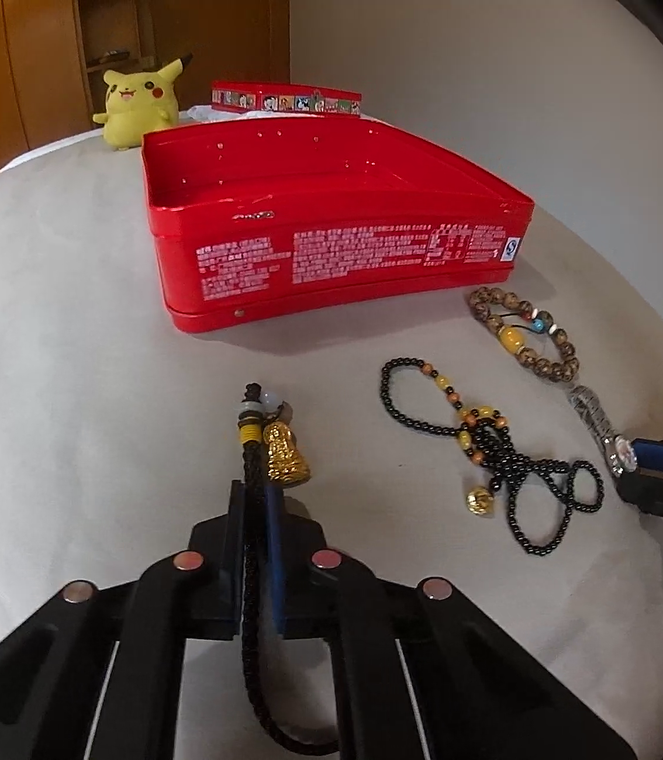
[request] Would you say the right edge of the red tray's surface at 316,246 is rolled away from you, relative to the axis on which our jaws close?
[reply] yes
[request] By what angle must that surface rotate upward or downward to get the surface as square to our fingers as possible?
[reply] turn it 36 degrees up
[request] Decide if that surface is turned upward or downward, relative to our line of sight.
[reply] down
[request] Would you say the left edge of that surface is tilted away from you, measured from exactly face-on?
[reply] no
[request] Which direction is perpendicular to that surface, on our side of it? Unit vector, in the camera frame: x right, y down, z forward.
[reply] x=0.41, y=0.72, z=-0.56
